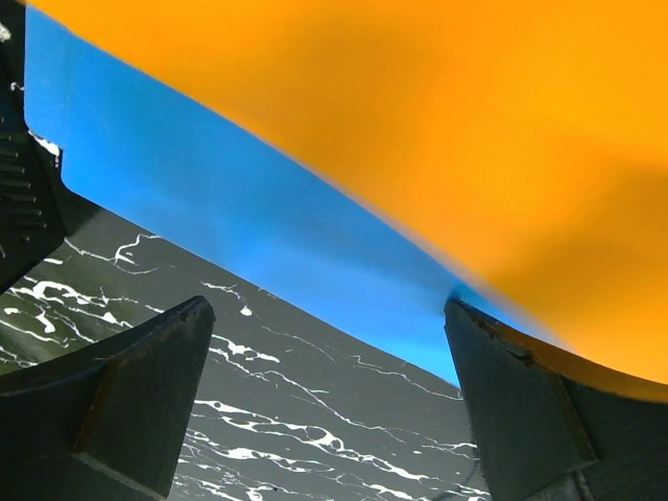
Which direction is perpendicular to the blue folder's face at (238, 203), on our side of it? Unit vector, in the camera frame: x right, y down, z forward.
x=-0.22, y=0.62, z=-0.75
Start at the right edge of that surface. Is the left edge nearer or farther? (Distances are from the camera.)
Farther.
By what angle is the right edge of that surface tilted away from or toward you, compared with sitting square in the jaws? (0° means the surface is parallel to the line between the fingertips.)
12 degrees toward.
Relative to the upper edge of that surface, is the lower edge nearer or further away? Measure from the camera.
Further away.
